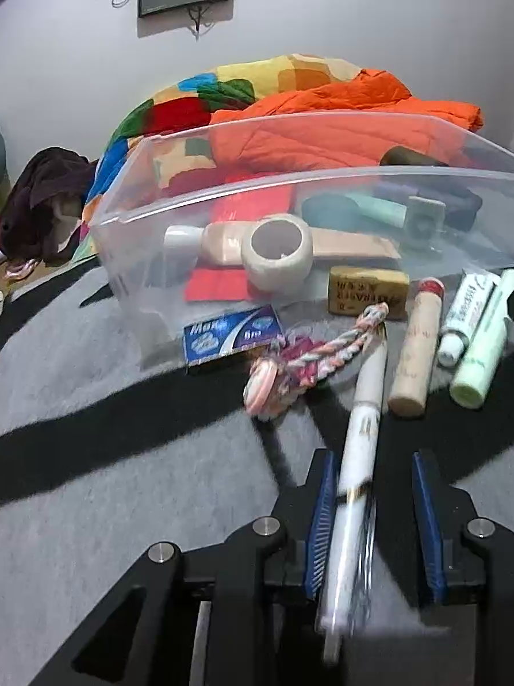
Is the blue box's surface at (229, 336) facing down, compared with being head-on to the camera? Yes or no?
No
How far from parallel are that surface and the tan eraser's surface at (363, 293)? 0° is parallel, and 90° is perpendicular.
82°
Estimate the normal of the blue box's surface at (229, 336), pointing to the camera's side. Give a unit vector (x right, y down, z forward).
x=-0.13, y=-0.68, z=-0.72
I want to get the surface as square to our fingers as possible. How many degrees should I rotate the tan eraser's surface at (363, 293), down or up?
Turn it 27° up
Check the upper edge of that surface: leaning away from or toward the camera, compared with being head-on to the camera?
Toward the camera
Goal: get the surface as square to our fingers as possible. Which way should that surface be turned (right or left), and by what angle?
Turn it 3° right
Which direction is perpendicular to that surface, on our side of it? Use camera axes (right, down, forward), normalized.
x=-0.30, y=0.61, z=-0.73
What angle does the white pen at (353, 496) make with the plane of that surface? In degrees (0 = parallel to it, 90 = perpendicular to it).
84°
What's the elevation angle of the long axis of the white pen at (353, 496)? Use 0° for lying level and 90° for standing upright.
4°
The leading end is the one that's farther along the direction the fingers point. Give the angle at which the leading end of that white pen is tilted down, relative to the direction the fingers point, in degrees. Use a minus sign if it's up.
-31
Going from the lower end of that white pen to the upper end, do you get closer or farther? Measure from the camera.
Farther
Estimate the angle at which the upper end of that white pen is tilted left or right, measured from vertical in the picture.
9° right
